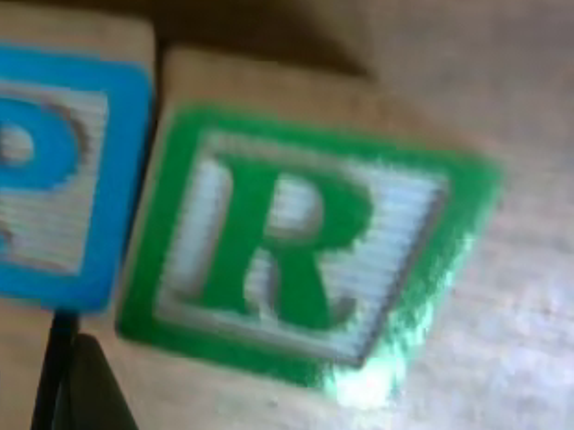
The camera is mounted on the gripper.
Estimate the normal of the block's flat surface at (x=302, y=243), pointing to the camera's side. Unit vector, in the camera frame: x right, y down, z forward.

[0.17, 0.41, -0.90]

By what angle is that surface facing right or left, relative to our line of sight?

12 deg right.

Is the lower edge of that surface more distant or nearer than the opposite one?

More distant.

